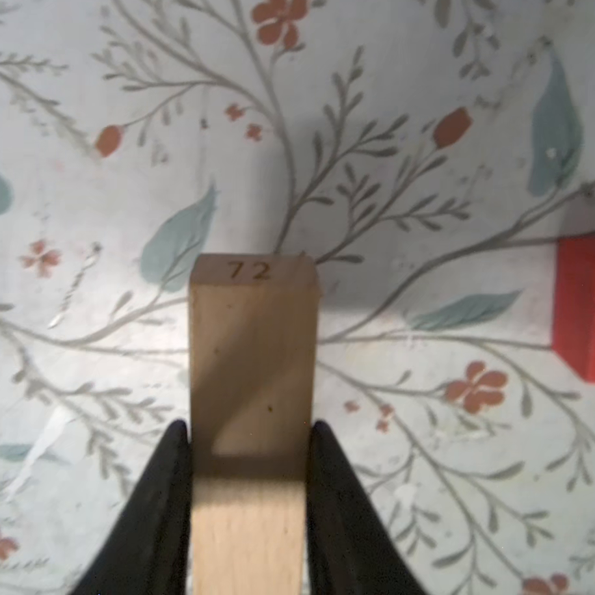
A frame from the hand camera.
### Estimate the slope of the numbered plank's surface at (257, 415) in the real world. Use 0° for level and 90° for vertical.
4 deg

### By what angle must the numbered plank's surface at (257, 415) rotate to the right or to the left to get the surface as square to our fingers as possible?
Turn it right by 2 deg

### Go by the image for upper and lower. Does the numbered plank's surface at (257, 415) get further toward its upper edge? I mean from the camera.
No

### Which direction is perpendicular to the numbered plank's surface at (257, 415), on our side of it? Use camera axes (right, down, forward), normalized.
(0.07, 0.41, -0.91)

